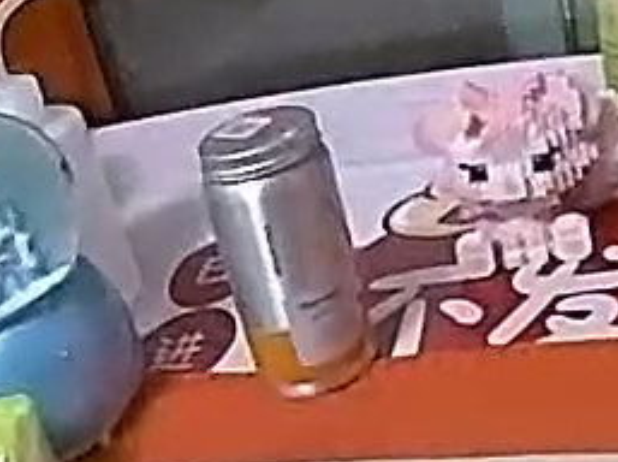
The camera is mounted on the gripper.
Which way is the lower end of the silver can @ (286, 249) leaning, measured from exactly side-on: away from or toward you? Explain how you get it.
Ends: lower (323, 392); upper (251, 106)
Axis, upper to lower (right, down, forward): x=0.24, y=0.91, z=0.33
Result: Away

